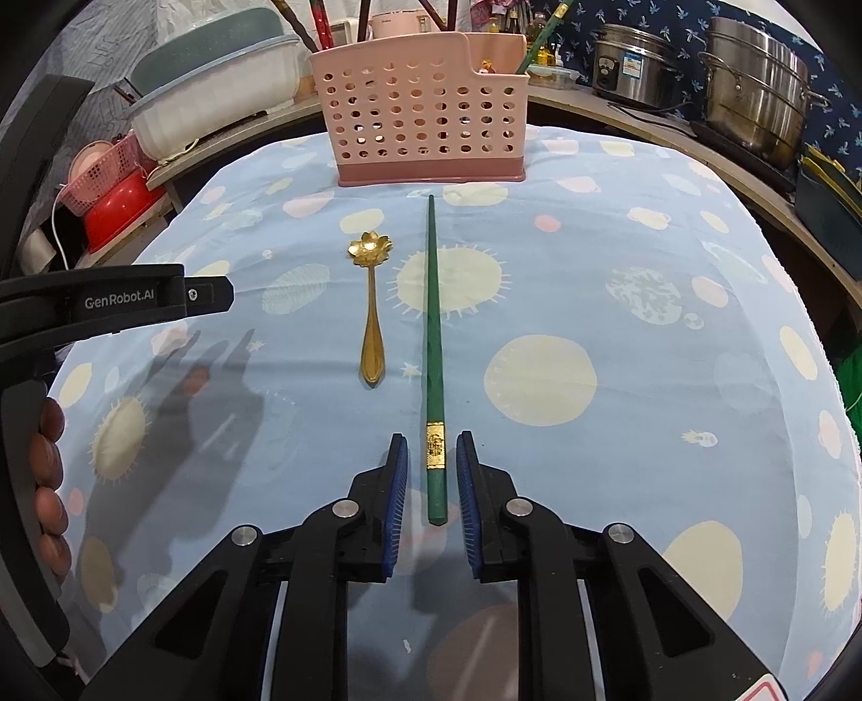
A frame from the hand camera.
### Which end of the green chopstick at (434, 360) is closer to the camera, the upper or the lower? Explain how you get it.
Ends: upper (431, 195); lower (437, 525)
Axis, lower to upper (right, down, forward): (-0.01, -0.77, 0.64)
Result: the lower end

